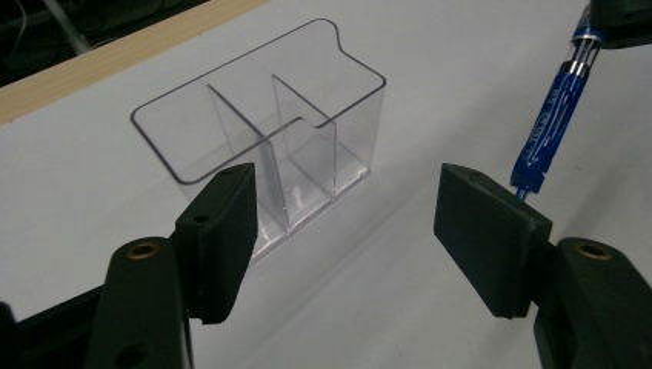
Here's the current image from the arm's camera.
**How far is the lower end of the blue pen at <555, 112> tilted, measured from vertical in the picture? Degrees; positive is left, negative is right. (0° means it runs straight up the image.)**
23

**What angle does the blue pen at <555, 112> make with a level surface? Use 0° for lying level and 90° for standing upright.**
35 deg

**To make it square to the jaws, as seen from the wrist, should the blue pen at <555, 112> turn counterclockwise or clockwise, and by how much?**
Turn it counterclockwise by 22 deg

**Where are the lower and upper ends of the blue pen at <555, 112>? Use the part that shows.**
<518, 198> and <601, 7>

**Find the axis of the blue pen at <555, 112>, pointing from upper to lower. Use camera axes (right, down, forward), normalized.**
(-0.36, 0.93, 0.07)

